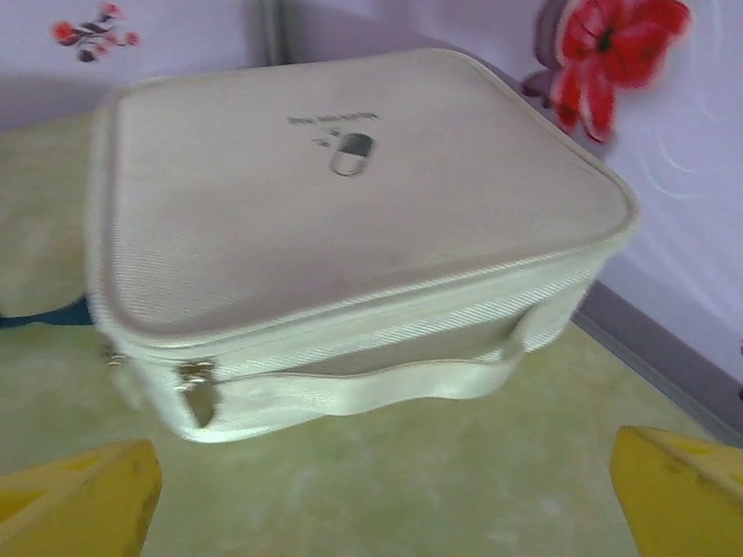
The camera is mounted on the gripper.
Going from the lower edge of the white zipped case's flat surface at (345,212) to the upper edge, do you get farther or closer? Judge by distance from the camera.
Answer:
farther
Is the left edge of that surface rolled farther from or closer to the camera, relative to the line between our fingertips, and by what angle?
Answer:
closer to the camera by 5 degrees
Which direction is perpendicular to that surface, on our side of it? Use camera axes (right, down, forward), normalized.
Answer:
[0.05, -0.66, -0.75]
